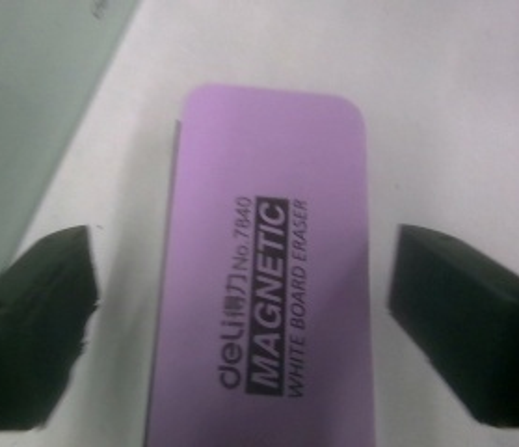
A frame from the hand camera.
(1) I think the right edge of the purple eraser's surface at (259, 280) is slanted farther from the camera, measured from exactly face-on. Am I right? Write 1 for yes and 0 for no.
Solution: 1
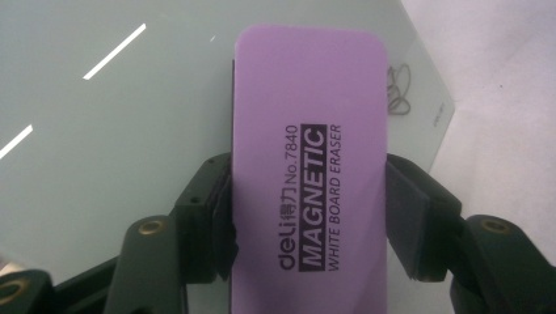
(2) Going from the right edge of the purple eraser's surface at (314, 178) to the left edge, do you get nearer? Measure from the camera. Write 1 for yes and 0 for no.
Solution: 1
